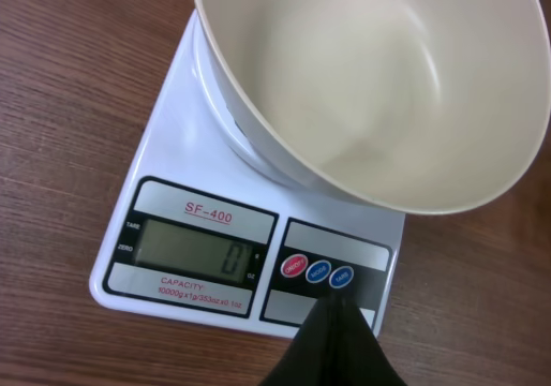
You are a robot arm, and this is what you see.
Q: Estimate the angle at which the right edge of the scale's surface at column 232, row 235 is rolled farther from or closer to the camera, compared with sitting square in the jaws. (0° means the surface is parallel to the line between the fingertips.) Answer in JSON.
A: {"direction": "farther", "degrees": 23}
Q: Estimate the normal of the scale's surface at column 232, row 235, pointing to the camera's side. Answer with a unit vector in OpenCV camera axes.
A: (0.22, -0.06, -0.97)
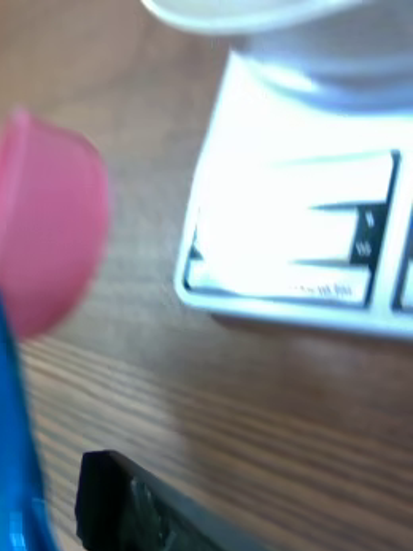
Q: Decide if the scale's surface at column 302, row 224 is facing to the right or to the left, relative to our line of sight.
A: Left.
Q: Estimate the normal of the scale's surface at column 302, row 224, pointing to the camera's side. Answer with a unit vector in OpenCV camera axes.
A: (-0.51, -0.21, -0.83)
